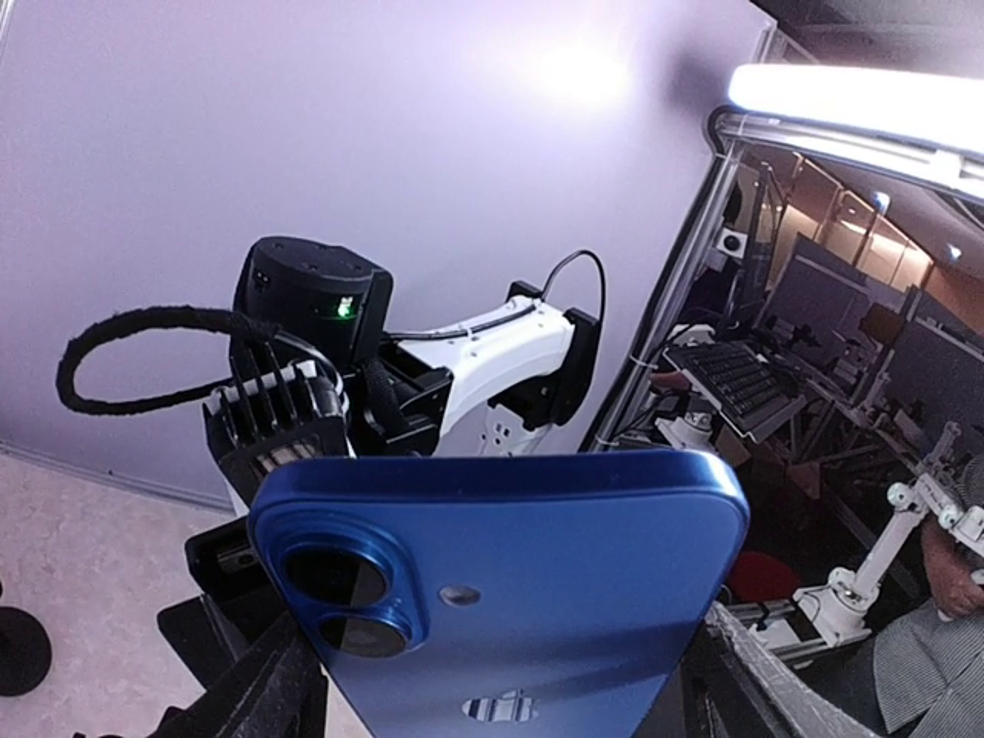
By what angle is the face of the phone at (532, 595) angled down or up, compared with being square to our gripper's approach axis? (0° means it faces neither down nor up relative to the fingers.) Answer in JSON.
{"direction": "down", "degrees": 4}
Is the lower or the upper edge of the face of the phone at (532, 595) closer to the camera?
Upper
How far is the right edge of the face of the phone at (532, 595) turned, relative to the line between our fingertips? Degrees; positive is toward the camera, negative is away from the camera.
-1
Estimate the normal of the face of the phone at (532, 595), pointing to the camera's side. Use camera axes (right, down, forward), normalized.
x=0.03, y=0.50, z=-0.86
